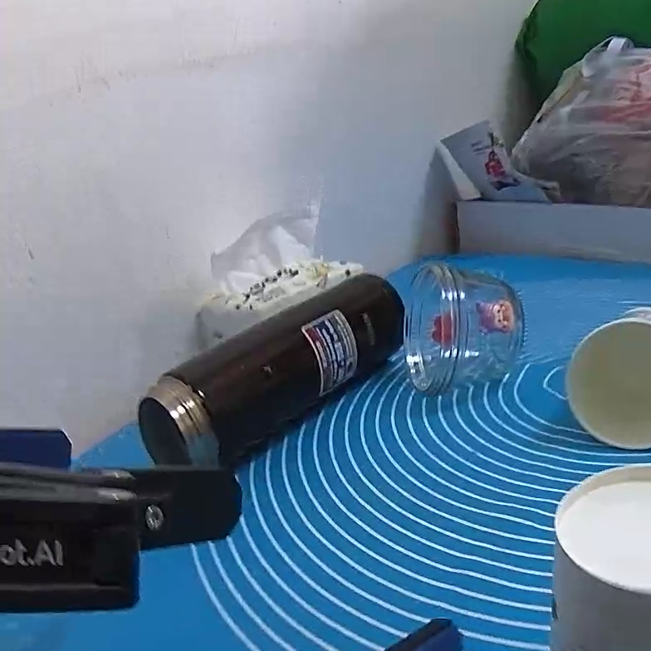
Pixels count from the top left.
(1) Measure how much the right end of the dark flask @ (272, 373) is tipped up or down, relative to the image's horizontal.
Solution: 30° up.
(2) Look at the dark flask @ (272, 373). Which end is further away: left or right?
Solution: The right end.
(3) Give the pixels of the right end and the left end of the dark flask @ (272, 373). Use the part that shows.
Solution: (402, 304) and (149, 453)
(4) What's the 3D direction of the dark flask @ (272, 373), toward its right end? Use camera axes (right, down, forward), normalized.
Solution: x=0.70, y=-0.32, z=0.64
